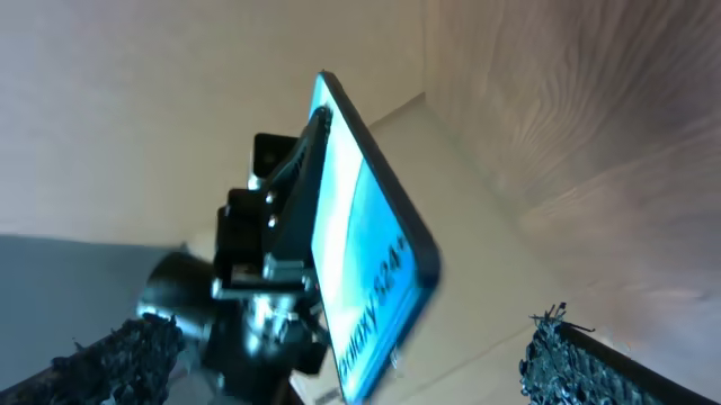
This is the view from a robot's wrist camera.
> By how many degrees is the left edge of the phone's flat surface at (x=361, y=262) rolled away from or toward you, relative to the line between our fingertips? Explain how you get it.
Normal (right, down, forward): x=-0.93, y=-0.06, z=-0.37
Line between the fingertips: x=1.00, y=0.01, z=0.00
Result: away by 69°
